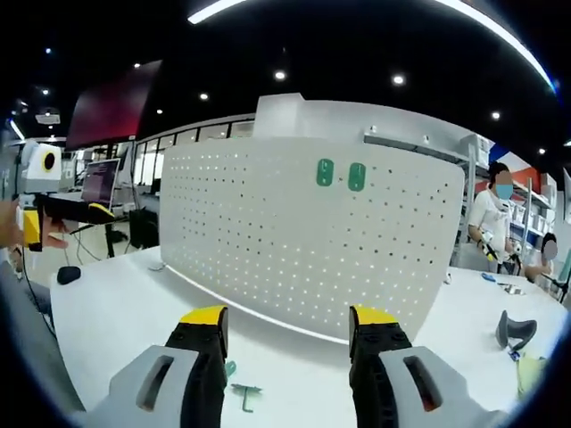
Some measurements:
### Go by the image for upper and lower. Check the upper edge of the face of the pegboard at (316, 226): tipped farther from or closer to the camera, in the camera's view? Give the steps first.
Normal (right, down, forward): (-0.38, 0.08, -0.92)
Result: closer

